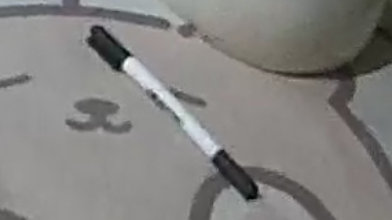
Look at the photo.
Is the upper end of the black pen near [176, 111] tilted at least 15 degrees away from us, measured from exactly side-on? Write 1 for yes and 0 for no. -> 1
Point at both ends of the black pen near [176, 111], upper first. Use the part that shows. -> [91, 27] and [257, 197]
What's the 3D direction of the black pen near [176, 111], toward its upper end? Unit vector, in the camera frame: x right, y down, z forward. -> [-0.62, -0.59, 0.52]
